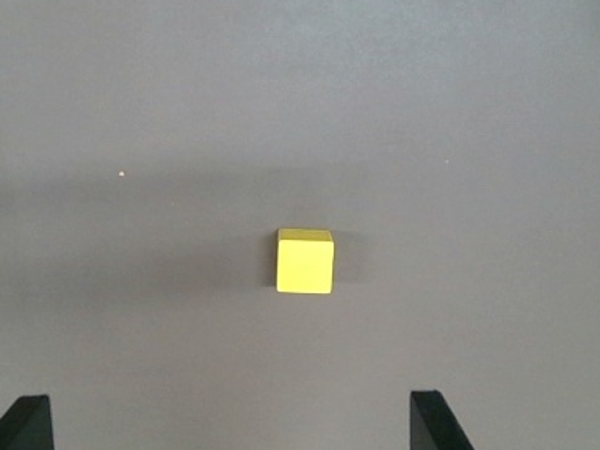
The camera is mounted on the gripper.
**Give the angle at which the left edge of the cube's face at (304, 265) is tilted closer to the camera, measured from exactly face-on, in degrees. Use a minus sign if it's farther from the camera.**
-2

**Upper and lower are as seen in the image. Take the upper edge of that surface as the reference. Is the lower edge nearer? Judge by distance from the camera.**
No

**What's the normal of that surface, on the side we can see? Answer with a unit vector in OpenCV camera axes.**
(-0.05, 0.17, -0.98)

